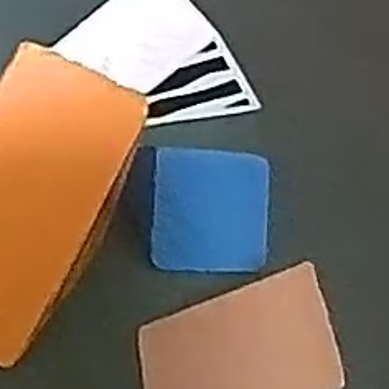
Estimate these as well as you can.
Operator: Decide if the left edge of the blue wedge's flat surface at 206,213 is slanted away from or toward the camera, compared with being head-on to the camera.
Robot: Toward
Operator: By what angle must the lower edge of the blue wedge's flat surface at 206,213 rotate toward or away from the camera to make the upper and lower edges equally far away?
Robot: Turn it 5 degrees away from the camera
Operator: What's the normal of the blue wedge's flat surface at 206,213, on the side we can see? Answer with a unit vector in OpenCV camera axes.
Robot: x=0.44, y=-0.10, z=-0.89
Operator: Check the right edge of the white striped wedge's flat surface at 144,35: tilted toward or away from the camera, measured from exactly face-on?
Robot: Toward
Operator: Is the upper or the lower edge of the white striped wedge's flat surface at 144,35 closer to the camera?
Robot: Lower
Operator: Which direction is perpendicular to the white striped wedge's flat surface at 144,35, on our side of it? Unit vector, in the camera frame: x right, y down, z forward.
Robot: x=-0.28, y=-0.36, z=-0.89
